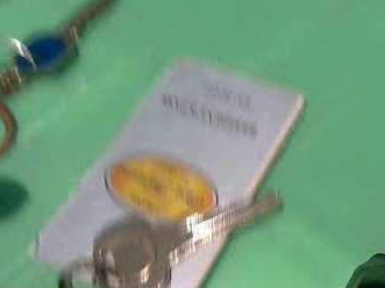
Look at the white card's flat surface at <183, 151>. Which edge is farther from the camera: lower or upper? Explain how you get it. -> Normal (right, down, forward): (-0.32, -0.56, -0.77)
Result: the upper edge
